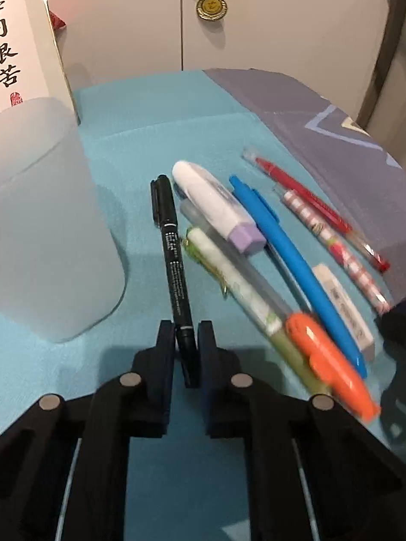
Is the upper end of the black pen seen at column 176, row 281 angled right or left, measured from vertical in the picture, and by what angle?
left by 10 deg
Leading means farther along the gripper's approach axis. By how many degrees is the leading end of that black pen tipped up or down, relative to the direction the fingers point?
up by 46 deg
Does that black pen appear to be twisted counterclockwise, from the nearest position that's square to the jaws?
yep
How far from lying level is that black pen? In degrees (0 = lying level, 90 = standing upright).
3 deg
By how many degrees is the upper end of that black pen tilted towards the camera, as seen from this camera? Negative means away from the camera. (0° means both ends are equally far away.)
-30
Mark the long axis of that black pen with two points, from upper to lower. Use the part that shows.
column 158, row 175 and column 195, row 387
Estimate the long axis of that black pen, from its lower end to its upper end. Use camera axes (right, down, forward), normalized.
x=-0.20, y=-0.88, z=0.44
